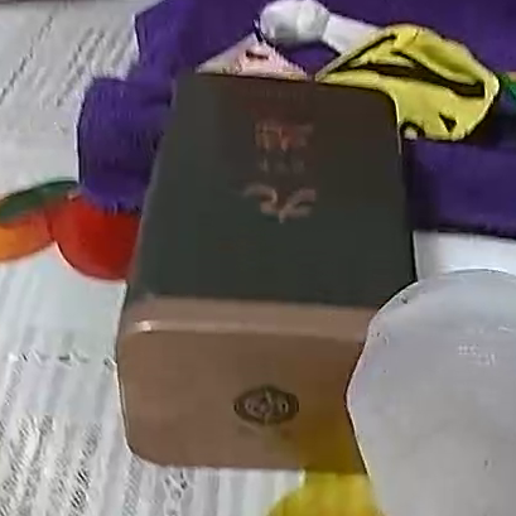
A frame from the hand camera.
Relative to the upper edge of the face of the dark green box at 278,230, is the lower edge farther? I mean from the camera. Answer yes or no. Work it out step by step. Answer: Normal (right, down, forward): (0.06, -0.71, -0.70)
Result: No
